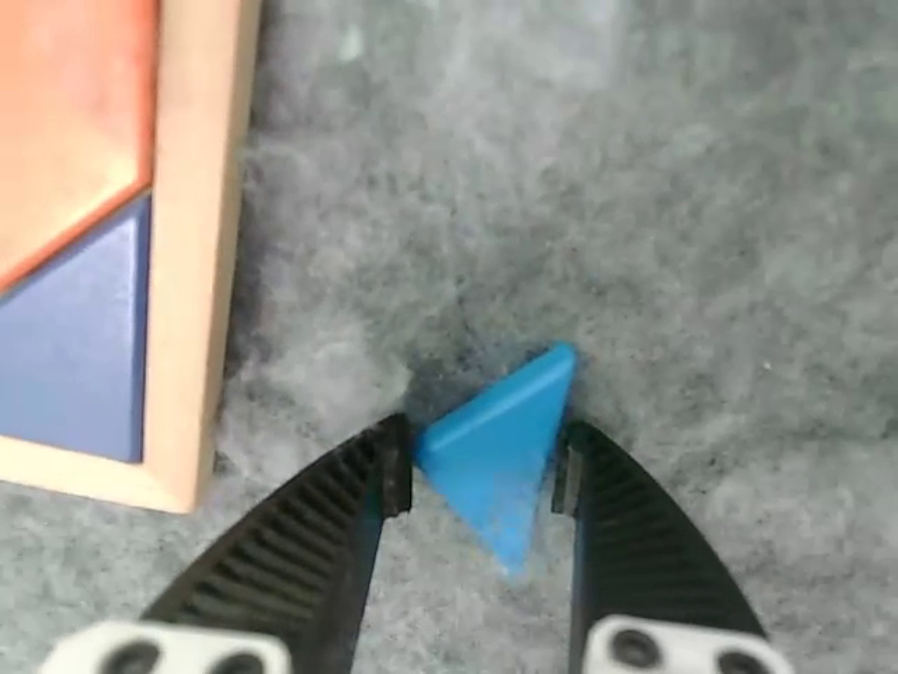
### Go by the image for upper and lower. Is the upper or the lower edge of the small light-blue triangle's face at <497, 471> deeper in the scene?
Lower.

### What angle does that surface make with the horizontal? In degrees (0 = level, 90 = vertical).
3 degrees.

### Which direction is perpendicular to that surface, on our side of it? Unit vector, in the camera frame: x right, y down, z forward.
x=-0.04, y=0.48, z=-0.87

